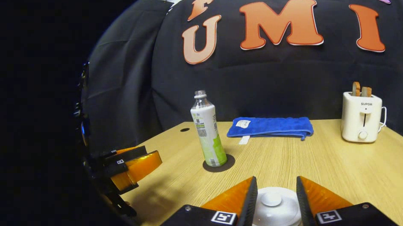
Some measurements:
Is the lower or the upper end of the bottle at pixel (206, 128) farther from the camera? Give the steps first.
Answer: Ends: upper (199, 90); lower (218, 166)
Axis, lower to upper (right, down, forward): (-0.18, -0.97, -0.16)
Result: the lower end
